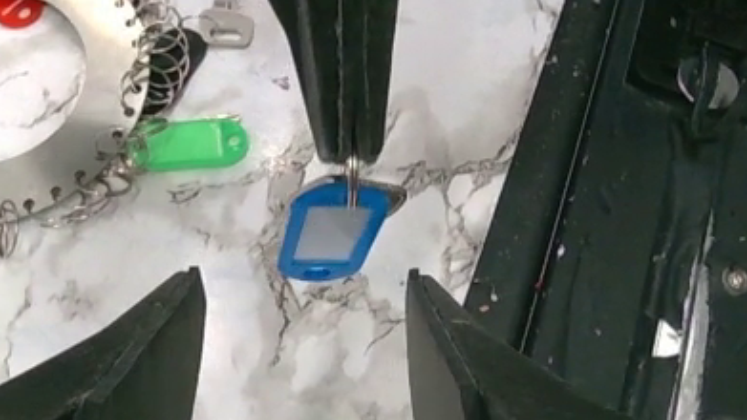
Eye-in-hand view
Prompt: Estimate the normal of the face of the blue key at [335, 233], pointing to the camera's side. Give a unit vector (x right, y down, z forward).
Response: x=0.05, y=0.81, z=-0.59

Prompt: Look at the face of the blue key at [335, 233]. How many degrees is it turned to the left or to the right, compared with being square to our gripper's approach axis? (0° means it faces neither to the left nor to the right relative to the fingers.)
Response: to the right by 1 deg

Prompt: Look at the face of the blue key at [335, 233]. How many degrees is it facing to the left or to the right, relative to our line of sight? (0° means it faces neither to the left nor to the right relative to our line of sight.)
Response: to the right by 2 deg

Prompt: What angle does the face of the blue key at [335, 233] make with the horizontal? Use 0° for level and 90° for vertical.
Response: 78 deg

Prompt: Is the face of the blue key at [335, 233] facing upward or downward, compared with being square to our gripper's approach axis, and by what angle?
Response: downward by 3 deg

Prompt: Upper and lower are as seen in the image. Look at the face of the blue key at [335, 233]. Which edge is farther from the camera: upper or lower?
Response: the lower edge

